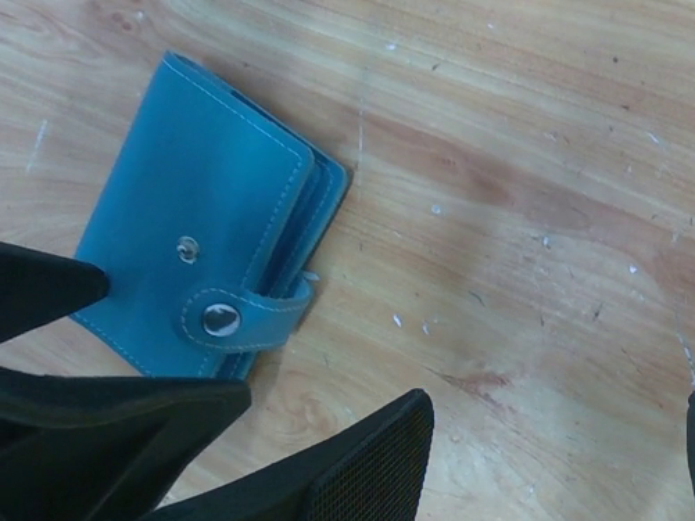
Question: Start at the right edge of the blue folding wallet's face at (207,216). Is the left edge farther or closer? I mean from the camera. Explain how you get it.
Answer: Normal (right, down, forward): (-0.57, -0.03, -0.82)
Result: farther

